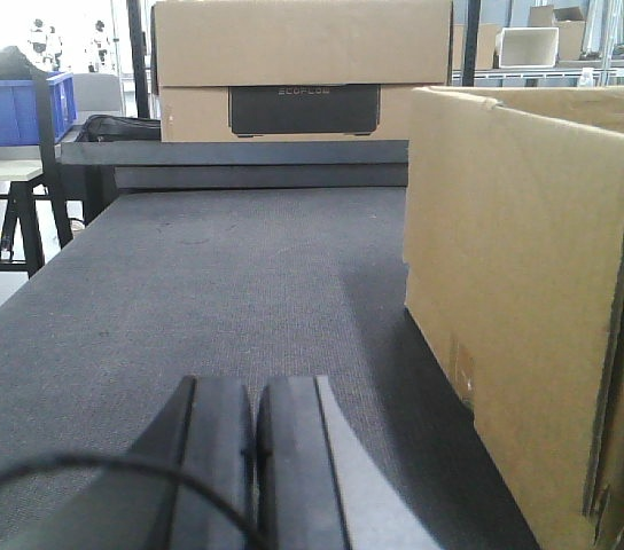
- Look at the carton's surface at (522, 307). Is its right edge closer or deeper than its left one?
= Closer
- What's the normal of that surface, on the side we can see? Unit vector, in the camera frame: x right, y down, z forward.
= [-1.00, 0.06, -0.05]
